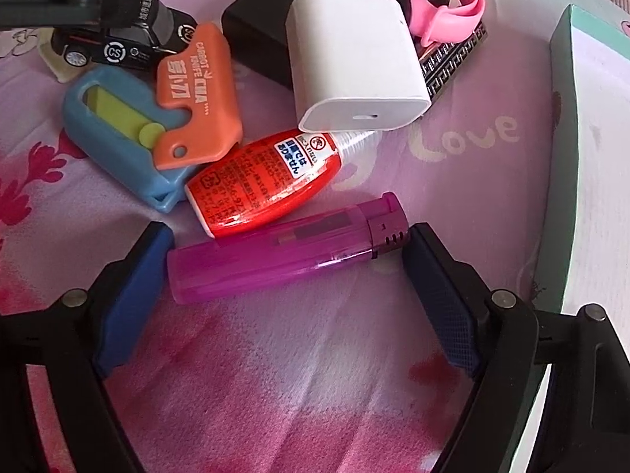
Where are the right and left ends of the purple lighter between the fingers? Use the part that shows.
(x=406, y=215) and (x=168, y=281)
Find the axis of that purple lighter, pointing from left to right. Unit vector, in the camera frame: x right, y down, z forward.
[0.95, -0.28, 0.13]
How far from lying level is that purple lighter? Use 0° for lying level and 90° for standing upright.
1°.
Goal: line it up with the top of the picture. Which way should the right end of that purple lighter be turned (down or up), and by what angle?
Turn it down by 15°.
